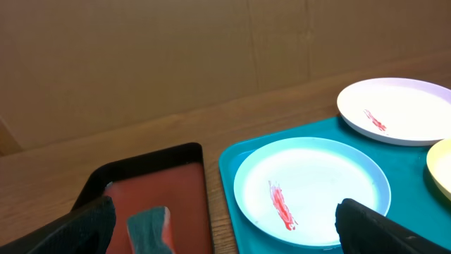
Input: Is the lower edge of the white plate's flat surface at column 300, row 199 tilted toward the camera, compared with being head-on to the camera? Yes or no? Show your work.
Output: Normal (right, down, forward): x=-0.20, y=-0.83, z=-0.52
Result: yes
